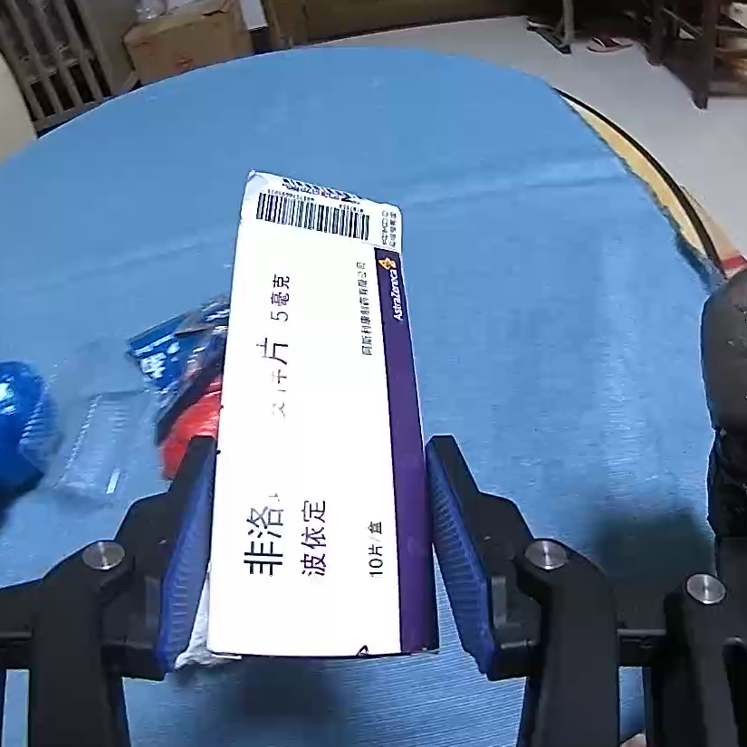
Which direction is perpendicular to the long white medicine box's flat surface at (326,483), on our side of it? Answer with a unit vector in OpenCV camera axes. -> x=0.30, y=-0.48, z=-0.82
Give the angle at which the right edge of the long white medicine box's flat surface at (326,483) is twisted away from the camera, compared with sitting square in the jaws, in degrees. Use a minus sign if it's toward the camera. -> 11
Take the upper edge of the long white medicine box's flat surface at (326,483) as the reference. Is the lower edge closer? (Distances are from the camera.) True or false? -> True
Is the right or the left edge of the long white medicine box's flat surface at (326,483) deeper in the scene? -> Right
